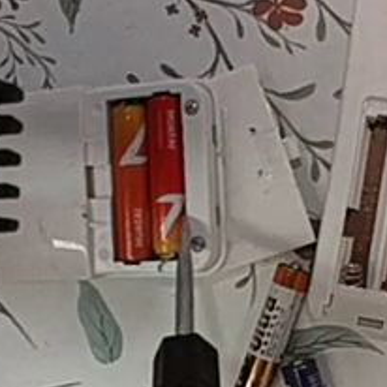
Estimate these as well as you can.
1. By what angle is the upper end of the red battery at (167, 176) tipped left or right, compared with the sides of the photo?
left by 2 deg
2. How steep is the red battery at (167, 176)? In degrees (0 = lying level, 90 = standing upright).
5 deg
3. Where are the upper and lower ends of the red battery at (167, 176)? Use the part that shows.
(164, 94) and (169, 258)
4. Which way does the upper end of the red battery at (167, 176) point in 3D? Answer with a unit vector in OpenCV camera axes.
[-0.03, -1.00, -0.01]
